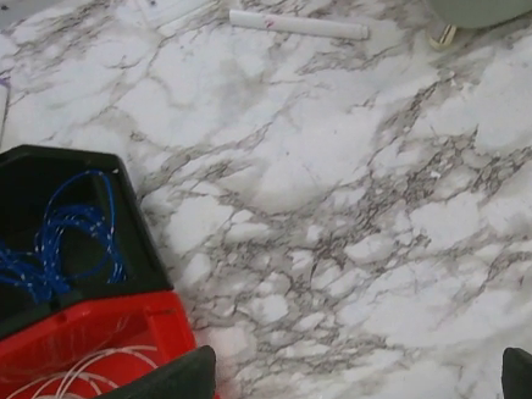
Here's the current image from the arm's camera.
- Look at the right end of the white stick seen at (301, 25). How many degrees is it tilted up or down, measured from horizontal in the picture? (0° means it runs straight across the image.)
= 6° down.
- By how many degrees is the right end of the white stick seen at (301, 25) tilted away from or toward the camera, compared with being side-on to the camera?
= 12° toward the camera.
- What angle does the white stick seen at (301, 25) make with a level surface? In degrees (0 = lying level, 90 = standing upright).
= 1°.
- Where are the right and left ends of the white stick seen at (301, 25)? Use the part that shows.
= (369, 33) and (230, 18)
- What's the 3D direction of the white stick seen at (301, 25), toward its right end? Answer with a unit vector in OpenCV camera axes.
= x=0.96, y=0.09, z=-0.25
